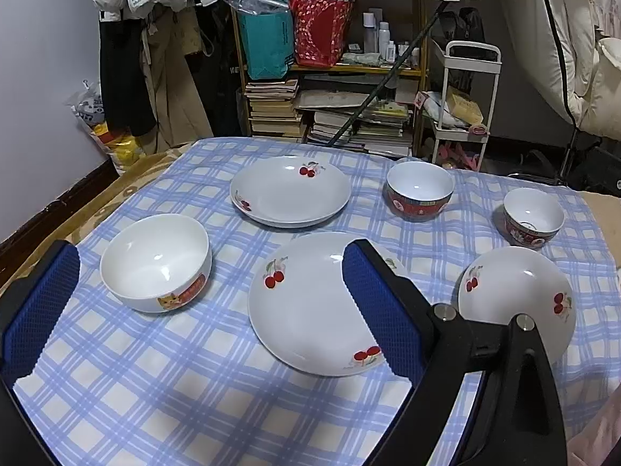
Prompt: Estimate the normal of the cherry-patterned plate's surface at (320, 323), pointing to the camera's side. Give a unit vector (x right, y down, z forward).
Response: x=0.02, y=-0.69, z=-0.73

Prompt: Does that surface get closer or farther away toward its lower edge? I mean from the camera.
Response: Closer

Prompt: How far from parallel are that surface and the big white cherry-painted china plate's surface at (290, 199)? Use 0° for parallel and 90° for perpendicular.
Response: 4°

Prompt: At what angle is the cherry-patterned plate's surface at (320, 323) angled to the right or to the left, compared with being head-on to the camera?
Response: To the right by 5°

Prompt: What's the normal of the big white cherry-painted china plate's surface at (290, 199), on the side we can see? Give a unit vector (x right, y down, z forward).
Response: x=0.03, y=-0.73, z=-0.68

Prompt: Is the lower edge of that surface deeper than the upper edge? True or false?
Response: False

